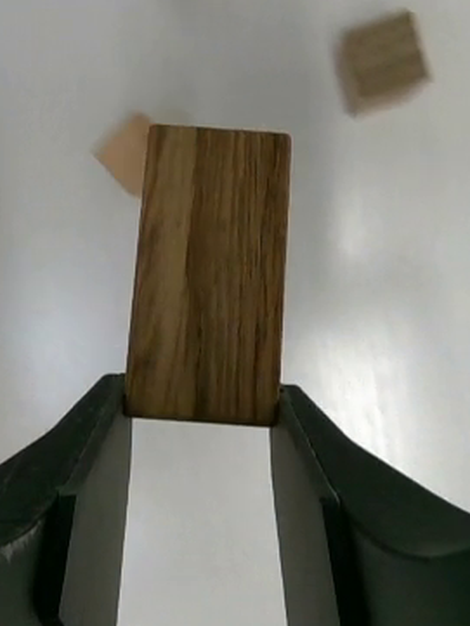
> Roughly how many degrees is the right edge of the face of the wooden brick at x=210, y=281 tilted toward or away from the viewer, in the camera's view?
Away by 2°.
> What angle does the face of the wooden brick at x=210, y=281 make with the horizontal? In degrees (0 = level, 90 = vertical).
21°.
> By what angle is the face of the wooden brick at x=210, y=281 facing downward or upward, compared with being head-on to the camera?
Up by 12°.
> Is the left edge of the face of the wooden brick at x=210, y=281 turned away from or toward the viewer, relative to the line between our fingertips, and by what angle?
Toward by 2°.
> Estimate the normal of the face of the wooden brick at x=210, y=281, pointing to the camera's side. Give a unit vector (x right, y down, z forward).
x=0.07, y=-0.16, z=-0.98
